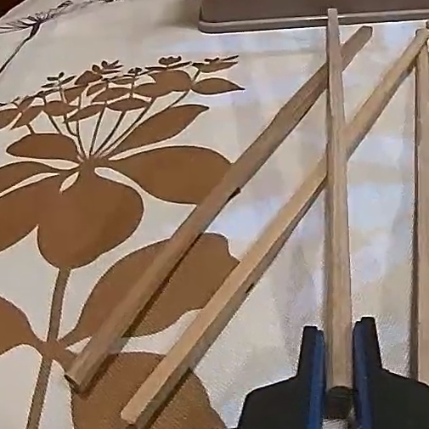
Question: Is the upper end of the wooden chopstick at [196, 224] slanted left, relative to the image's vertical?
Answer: no

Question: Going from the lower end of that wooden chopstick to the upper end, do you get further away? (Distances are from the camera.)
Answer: yes

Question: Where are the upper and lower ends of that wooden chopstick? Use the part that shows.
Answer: [331, 69] and [70, 385]

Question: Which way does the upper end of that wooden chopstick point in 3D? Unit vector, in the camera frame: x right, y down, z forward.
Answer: [0.51, -0.62, 0.59]

